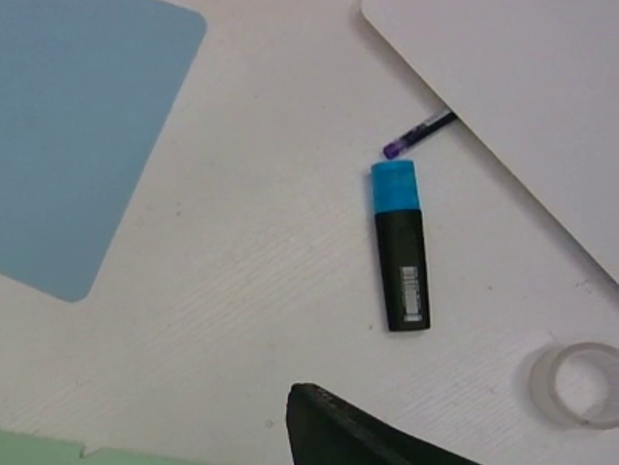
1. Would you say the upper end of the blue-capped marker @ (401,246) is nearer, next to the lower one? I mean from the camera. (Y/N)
N
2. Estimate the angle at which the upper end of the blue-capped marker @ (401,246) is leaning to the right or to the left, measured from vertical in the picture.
left by 6 degrees
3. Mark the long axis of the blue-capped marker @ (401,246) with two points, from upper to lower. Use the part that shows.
(391,160) and (410,330)
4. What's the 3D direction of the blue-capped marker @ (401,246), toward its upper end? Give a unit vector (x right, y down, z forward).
x=-0.11, y=-0.96, z=0.24
